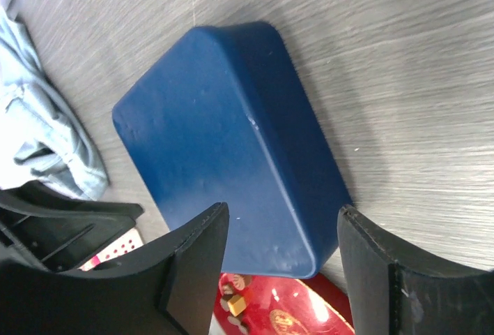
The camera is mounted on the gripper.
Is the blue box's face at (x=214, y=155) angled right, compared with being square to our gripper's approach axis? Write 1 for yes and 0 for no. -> 0
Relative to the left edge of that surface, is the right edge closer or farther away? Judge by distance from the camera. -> closer
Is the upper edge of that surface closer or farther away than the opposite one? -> closer
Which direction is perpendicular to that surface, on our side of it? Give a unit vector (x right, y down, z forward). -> x=-0.67, y=0.37, z=-0.64
